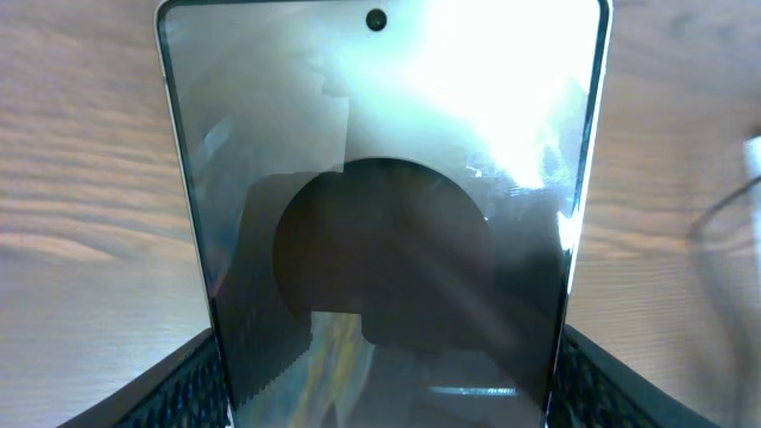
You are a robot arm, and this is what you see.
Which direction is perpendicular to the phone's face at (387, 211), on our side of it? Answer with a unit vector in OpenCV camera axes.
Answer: x=-0.03, y=0.27, z=-0.96
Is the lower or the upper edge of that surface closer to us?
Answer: upper
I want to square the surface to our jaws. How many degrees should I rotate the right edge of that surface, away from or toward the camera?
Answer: turn it away from the camera by 1 degree
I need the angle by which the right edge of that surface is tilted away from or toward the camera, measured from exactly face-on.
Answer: toward by 1 degree
